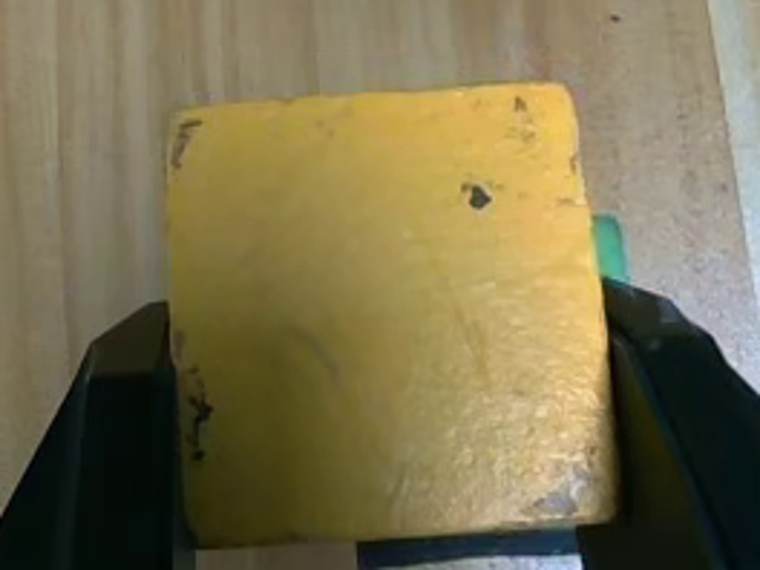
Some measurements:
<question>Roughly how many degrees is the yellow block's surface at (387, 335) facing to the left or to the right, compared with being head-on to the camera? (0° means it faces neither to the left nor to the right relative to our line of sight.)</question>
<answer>4° right</answer>
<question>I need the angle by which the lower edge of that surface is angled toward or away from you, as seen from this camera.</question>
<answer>8° toward</answer>
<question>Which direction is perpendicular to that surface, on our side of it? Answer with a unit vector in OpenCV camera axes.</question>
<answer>[0.06, -0.18, -0.98]</answer>
